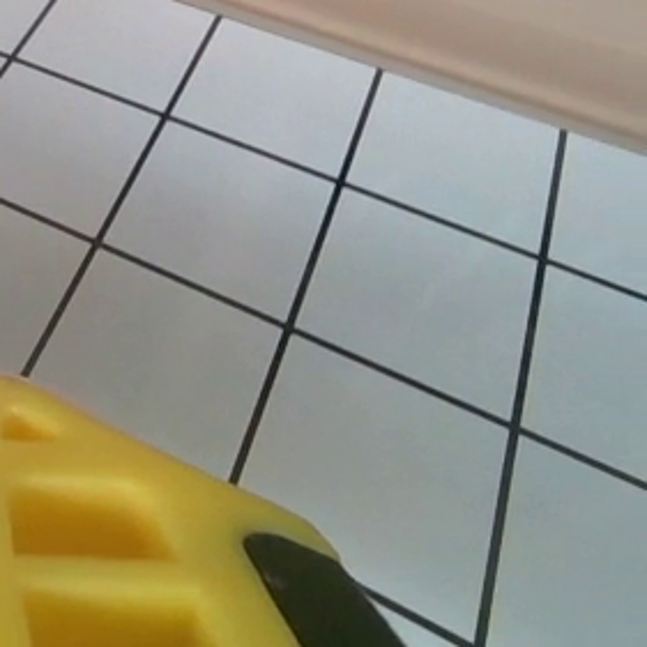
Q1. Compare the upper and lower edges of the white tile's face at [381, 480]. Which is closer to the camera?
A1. Lower.

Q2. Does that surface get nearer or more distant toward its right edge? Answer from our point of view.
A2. More distant.

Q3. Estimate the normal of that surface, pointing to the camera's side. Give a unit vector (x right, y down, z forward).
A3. x=0.29, y=-0.49, z=-0.82

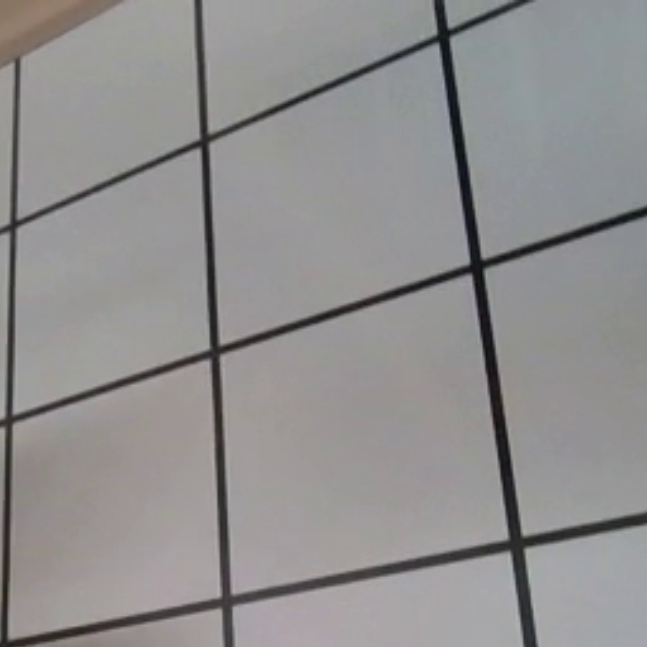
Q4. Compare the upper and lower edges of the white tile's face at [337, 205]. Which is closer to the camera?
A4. Lower.

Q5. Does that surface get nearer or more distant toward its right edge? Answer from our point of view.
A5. Nearer.

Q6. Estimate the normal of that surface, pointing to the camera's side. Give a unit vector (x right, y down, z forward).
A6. x=-0.38, y=-0.47, z=-0.80

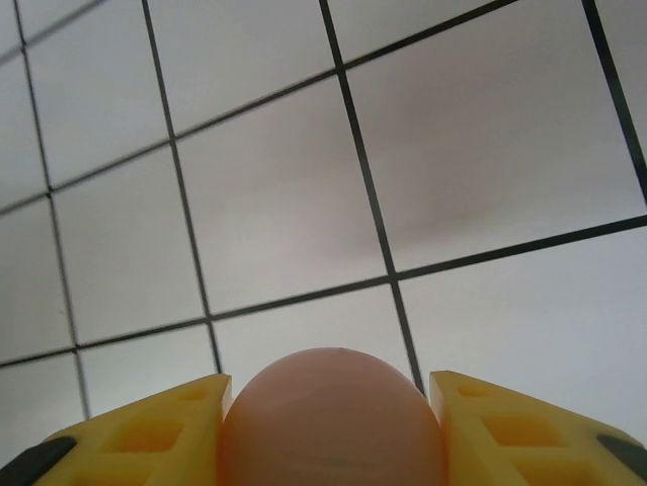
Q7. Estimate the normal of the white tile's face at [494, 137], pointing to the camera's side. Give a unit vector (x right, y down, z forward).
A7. x=-0.34, y=-0.02, z=-0.94

